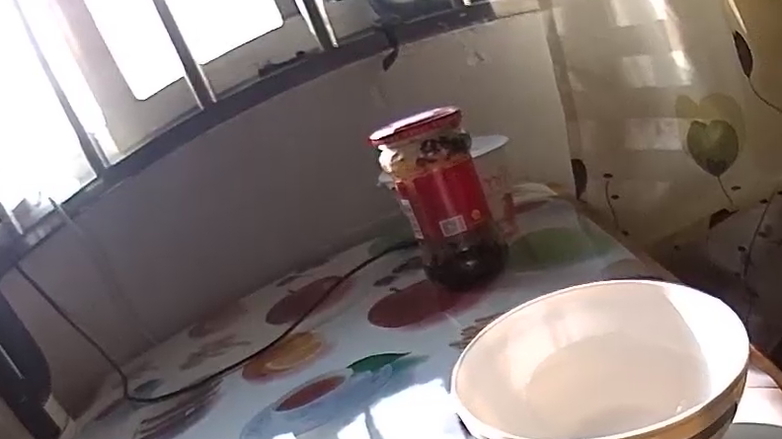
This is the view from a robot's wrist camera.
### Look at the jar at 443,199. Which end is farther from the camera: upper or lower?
Lower

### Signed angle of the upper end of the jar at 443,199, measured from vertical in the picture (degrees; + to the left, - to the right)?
21

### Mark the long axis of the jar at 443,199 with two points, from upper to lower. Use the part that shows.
410,115 and 475,285

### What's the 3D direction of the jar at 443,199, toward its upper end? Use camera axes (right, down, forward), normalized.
(-0.37, -0.90, -0.23)

